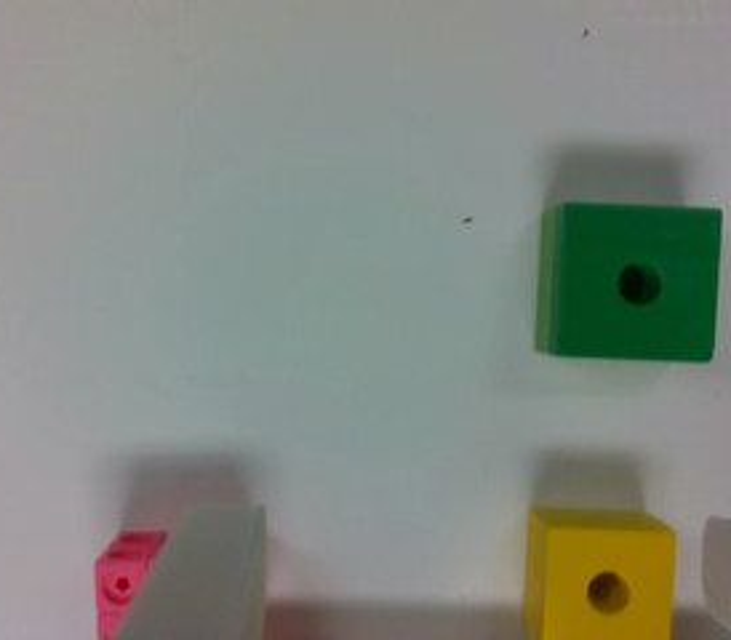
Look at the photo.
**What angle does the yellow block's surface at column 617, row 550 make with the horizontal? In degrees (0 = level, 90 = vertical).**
2°

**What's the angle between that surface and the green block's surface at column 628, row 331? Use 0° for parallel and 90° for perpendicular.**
2°

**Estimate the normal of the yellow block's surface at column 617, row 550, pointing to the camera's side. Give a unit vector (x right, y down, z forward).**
x=0.07, y=0.01, z=-1.00

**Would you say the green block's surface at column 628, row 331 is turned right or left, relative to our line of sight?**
Right

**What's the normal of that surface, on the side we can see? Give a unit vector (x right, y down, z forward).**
x=0.09, y=0.02, z=-1.00

